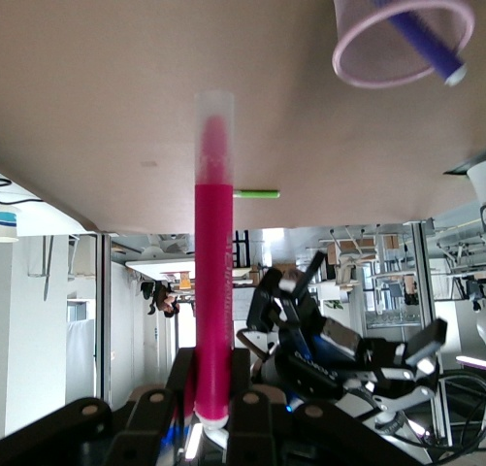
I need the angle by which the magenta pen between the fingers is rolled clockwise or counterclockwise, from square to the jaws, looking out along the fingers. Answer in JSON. {"direction": "CW", "degrees": 1}
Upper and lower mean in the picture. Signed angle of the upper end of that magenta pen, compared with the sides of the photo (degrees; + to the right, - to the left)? 0
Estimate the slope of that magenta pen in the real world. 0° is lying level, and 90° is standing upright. 79°
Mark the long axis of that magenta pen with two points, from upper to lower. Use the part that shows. (214,90) and (213,428)
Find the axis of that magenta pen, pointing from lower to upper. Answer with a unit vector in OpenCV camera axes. (0.00, -1.00, -0.01)
